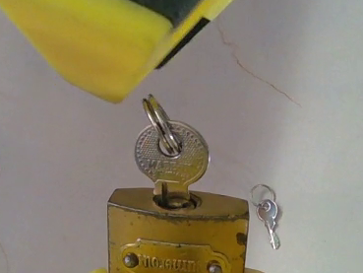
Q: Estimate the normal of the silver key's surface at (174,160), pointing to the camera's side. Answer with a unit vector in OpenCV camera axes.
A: x=-0.14, y=0.00, z=-0.99
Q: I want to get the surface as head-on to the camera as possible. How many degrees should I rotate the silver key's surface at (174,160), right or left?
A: Turn it right by 9 degrees
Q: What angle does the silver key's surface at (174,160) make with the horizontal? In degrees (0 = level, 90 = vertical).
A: 30 degrees
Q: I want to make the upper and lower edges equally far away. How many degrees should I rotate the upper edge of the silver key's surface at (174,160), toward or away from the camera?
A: Turn it away from the camera by 3 degrees
